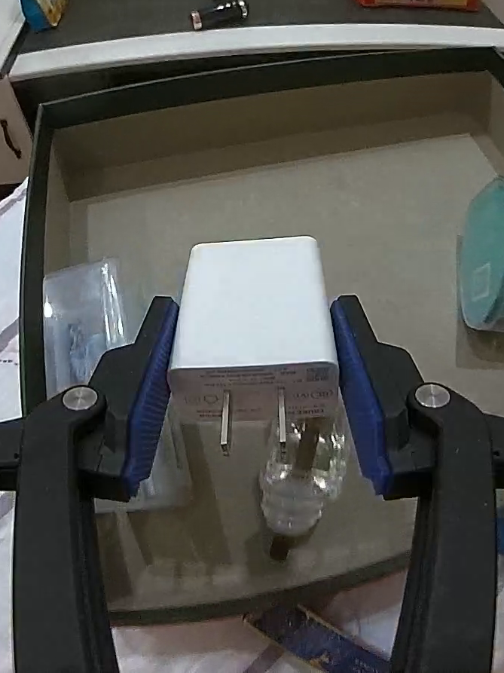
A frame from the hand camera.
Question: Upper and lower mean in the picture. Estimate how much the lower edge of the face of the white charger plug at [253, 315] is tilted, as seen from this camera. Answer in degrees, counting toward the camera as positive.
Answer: 42

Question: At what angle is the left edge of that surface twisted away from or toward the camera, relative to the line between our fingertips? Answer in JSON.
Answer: {"direction": "away", "degrees": 6}

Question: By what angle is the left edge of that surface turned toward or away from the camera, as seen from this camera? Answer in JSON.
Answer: {"direction": "away", "degrees": 6}

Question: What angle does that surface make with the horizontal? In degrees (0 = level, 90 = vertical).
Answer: 19°

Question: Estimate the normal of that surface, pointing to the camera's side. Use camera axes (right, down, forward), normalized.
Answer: x=-0.08, y=-0.64, z=-0.77

